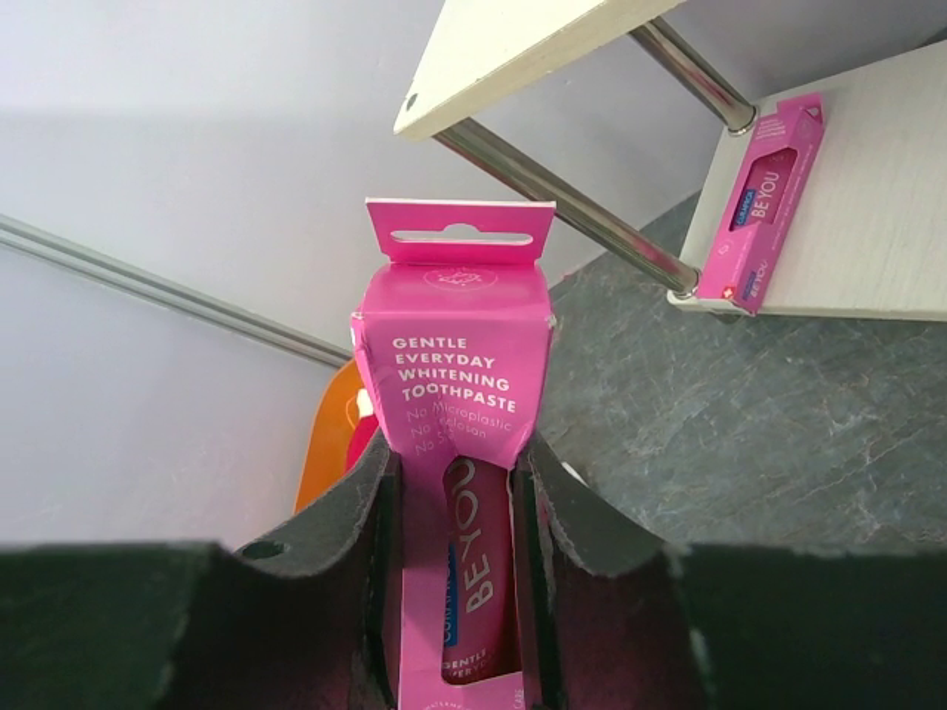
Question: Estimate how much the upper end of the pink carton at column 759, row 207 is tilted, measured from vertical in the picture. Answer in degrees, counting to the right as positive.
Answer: 21

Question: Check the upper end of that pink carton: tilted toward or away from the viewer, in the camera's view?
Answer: Away from the viewer

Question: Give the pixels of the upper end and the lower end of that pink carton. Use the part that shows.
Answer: column 803, row 91 and column 720, row 309

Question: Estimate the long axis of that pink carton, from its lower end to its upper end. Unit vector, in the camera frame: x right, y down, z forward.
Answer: x=0.39, y=-0.91, z=0.10

